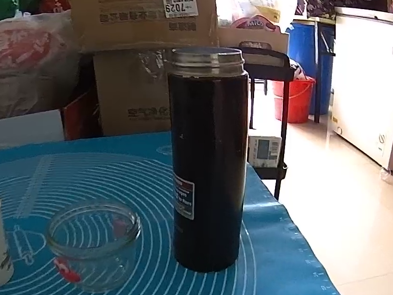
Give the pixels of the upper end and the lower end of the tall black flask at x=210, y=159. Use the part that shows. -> x=206, y=47 and x=205, y=271
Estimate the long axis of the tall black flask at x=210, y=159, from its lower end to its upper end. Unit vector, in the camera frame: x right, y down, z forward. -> [0.00, -0.95, -0.31]
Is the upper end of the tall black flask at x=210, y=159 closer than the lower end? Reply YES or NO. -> YES
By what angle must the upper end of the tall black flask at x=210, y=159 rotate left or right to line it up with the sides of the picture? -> 0°.
